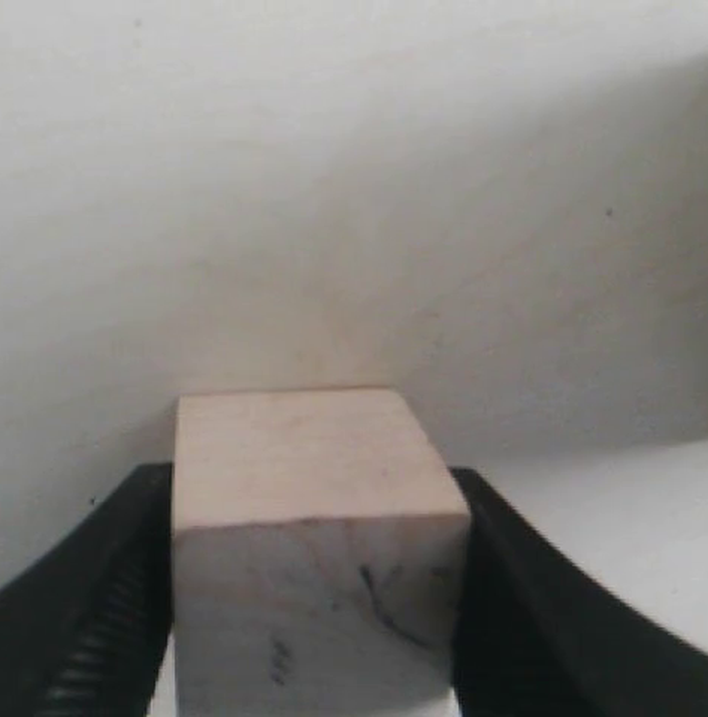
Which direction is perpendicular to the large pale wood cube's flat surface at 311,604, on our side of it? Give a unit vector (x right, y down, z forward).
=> (0.20, 0.36, -0.91)
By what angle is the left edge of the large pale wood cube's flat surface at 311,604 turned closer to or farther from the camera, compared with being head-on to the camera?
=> 11 deg closer
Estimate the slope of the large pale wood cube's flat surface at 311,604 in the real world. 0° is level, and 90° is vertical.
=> 1 deg
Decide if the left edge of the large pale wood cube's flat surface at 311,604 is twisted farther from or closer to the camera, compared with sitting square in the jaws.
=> closer
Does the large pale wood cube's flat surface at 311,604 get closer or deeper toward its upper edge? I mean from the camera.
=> closer
